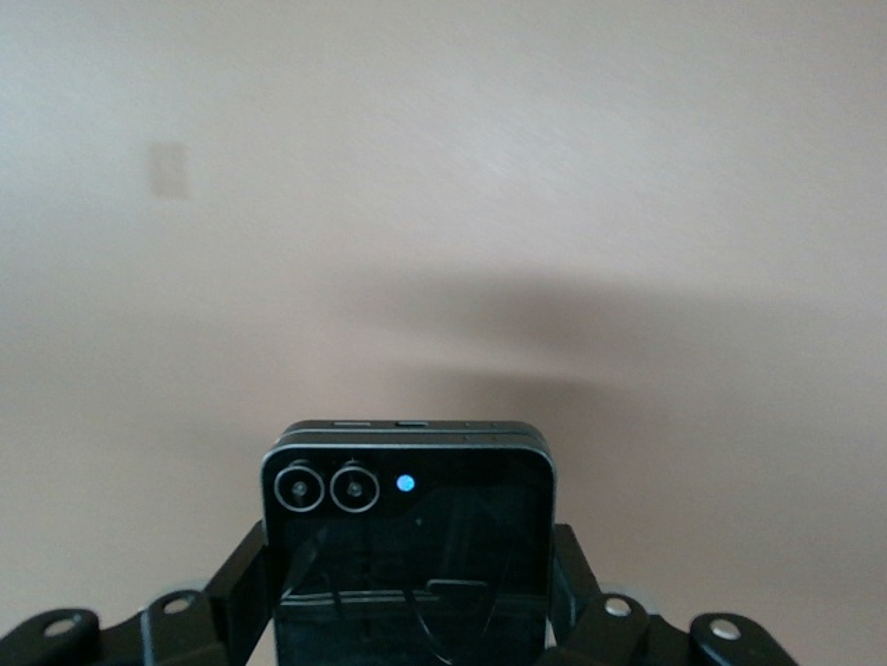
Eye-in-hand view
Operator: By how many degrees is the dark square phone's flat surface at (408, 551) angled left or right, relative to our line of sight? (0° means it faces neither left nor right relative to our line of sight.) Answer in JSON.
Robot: {"direction": "left", "degrees": 4}
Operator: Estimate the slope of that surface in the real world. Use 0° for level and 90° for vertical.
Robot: 11°
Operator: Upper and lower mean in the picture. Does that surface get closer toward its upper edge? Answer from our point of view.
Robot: yes
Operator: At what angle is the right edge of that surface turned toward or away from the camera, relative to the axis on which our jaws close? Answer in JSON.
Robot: {"direction": "away", "degrees": 1}
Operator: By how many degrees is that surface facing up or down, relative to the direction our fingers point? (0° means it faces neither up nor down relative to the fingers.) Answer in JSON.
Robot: {"direction": "down", "degrees": 6}
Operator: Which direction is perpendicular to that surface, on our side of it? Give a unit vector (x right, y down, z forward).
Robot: x=0.01, y=0.18, z=-0.98
